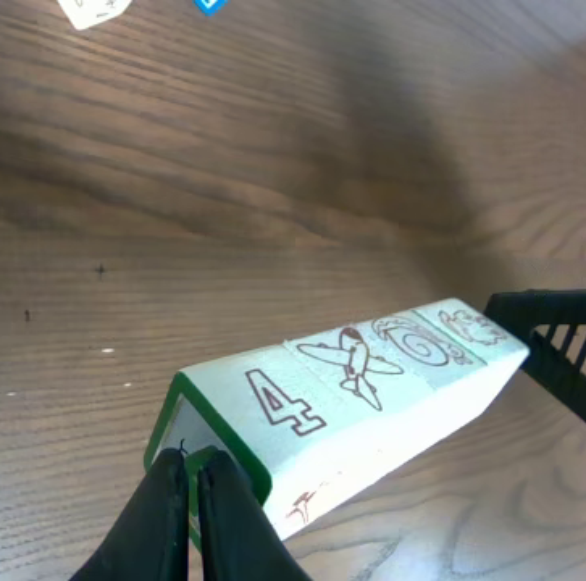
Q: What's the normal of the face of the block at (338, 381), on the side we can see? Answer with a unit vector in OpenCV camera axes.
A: x=0.39, y=-0.79, z=-0.48
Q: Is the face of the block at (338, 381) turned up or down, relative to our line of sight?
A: Up
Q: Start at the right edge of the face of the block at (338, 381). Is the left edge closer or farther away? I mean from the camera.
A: Closer
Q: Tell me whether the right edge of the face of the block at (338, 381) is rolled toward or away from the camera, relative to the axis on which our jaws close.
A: Away from the camera
